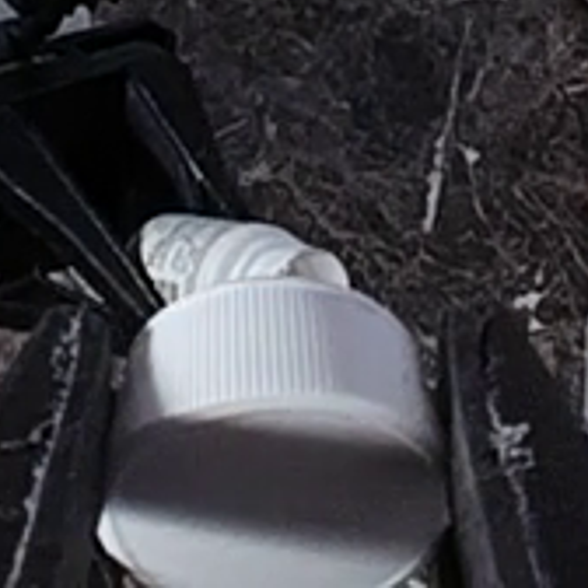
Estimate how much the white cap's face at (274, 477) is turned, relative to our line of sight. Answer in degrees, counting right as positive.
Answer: 4
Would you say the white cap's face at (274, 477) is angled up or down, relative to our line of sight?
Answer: Down
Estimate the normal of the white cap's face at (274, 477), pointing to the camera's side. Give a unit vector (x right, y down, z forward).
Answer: x=0.06, y=0.64, z=-0.76
